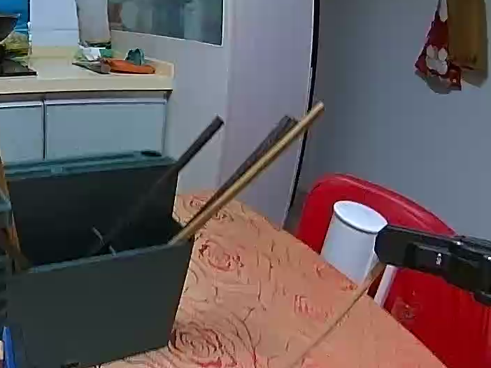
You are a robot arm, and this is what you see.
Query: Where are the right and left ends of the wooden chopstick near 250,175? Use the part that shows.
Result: 323,104 and 171,243
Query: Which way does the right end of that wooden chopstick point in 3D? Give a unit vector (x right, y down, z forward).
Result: x=0.76, y=-0.64, z=-0.12
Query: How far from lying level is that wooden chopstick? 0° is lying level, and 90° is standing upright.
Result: 52 deg
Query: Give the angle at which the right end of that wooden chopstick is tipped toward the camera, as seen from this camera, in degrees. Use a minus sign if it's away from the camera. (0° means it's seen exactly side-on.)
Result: 6
